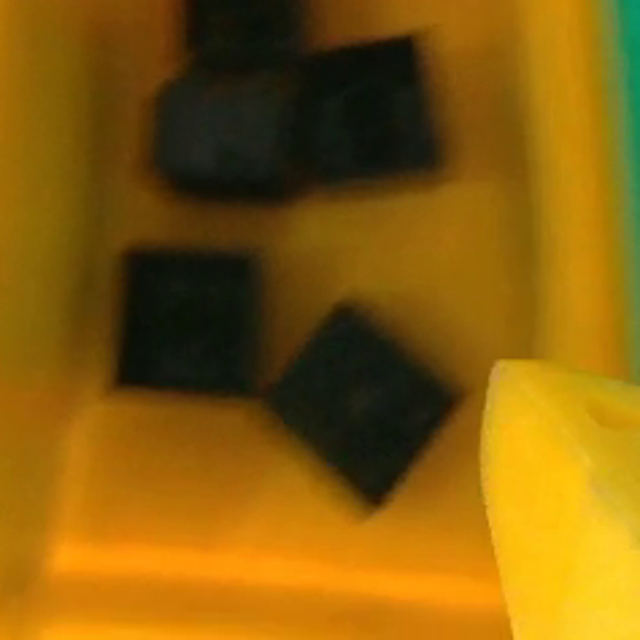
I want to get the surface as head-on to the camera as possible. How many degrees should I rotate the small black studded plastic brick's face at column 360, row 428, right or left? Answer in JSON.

{"turn": "right", "degrees": 6}

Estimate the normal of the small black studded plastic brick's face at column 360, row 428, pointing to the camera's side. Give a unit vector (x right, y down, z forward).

x=-0.14, y=0.04, z=-0.99

